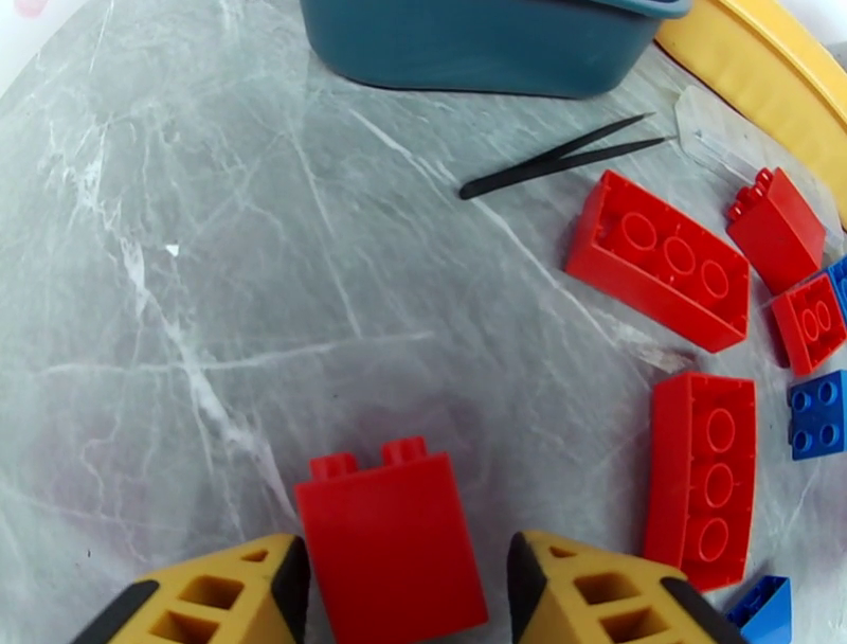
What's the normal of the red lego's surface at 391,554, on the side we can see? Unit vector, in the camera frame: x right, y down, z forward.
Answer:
x=0.08, y=-0.33, z=-0.94
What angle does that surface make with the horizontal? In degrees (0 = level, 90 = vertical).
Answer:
1 degree
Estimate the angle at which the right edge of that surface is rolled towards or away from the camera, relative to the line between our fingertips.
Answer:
away from the camera by 3 degrees
